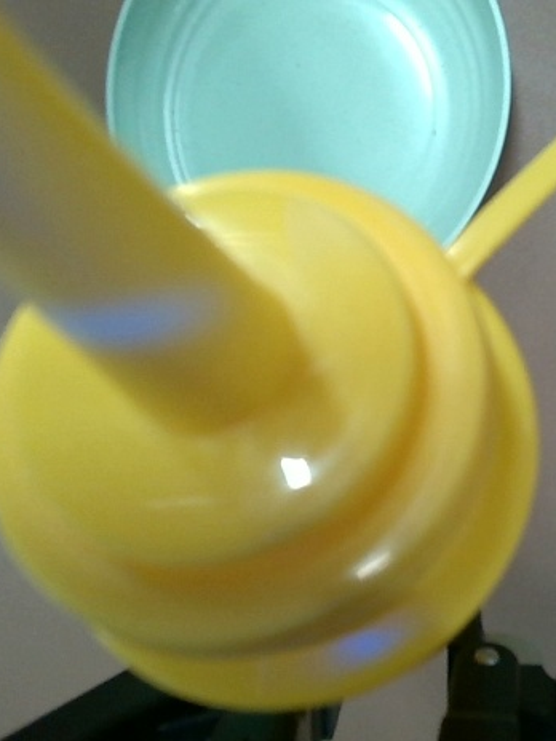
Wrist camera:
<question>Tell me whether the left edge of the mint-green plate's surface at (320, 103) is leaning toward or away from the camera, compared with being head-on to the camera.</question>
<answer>away from the camera</answer>
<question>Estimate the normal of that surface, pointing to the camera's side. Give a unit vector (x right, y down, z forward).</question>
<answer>[-0.42, 0.09, -0.91]</answer>
